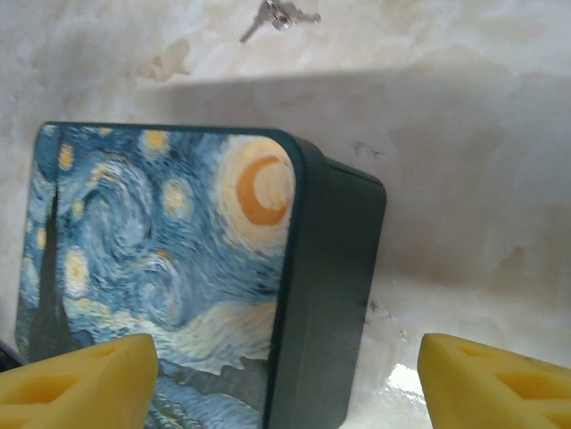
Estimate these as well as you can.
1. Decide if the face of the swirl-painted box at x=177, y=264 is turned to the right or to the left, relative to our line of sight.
To the left.
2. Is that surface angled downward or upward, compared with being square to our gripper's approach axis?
Upward.
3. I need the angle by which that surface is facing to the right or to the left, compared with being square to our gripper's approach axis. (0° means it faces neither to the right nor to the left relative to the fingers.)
37 degrees to the left.
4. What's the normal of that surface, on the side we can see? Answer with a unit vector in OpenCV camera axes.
(-0.55, -0.03, -0.83)
